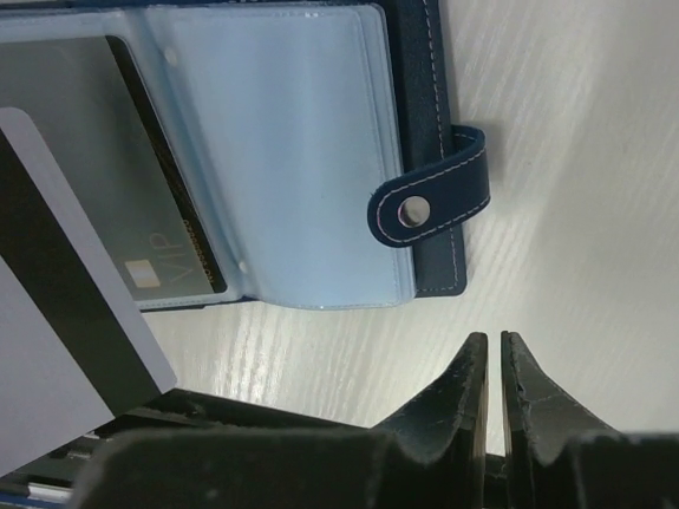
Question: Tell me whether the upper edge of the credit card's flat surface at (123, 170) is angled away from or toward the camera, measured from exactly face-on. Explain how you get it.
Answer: Normal (right, down, forward): (-0.21, 0.48, -0.85)
Result: Toward the camera.

